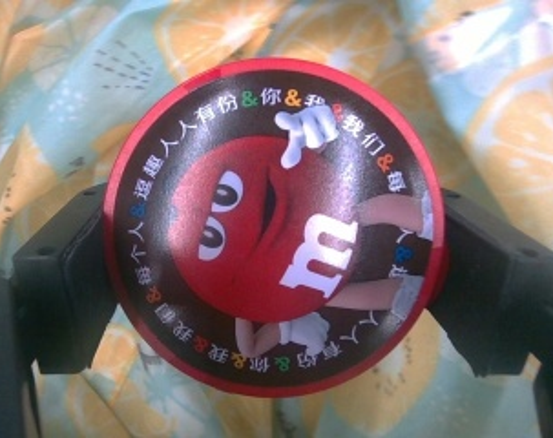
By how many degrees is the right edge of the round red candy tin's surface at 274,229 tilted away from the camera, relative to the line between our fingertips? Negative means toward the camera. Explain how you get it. Normal (right, down, forward): [0.01, 0.15, -0.99]
Line between the fingertips: [1.00, 0.00, 0.09]
Result: -5
